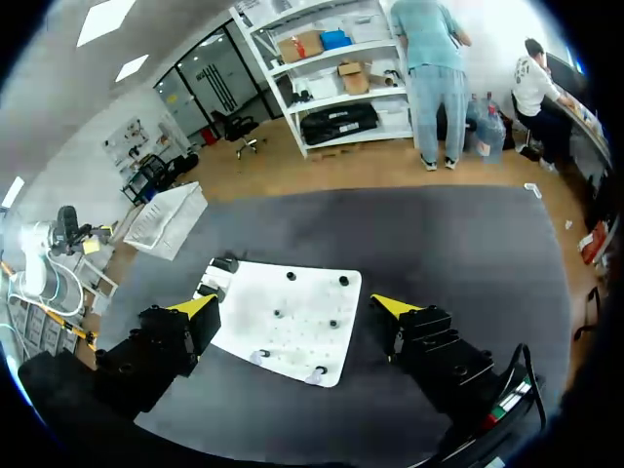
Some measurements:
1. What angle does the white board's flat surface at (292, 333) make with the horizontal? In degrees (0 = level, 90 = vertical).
0°
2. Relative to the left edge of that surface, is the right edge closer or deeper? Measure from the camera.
closer
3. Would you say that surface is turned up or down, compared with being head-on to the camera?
up
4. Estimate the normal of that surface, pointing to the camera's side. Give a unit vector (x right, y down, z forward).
x=-0.32, y=-0.60, z=-0.73
